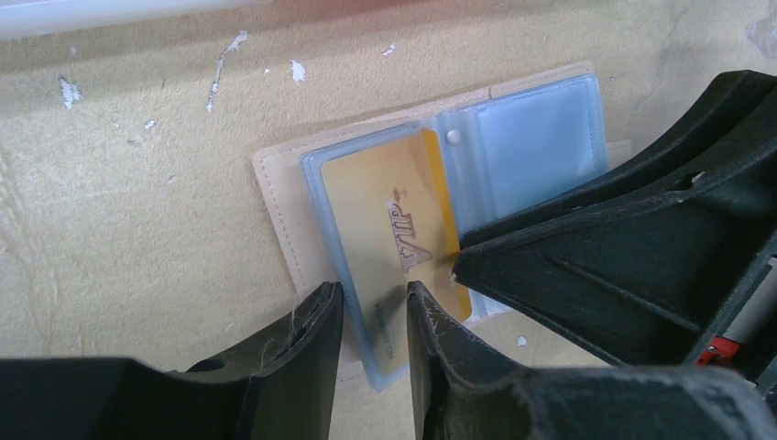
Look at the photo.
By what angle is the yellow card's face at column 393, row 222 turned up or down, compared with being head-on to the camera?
Down by 8 degrees.
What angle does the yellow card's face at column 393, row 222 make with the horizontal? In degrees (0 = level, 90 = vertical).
2 degrees.
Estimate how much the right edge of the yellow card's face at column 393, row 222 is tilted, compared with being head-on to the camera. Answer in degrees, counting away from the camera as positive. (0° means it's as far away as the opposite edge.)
19
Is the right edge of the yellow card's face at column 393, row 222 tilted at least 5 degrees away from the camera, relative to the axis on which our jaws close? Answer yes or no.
Yes.
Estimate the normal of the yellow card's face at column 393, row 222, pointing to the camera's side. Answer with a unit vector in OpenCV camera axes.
(0.31, 0.13, -0.94)
